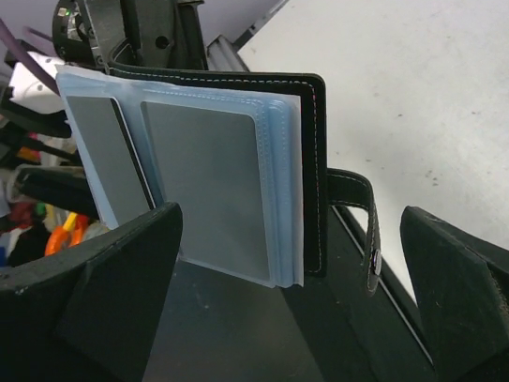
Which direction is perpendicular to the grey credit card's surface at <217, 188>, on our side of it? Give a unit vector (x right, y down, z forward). x=-0.44, y=0.54, z=-0.72
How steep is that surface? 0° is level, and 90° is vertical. 45 deg.
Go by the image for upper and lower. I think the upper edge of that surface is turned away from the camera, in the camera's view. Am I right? No.
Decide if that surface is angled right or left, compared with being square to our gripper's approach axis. Left.
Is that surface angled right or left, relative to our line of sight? Left.
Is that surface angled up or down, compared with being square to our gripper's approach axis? Up.
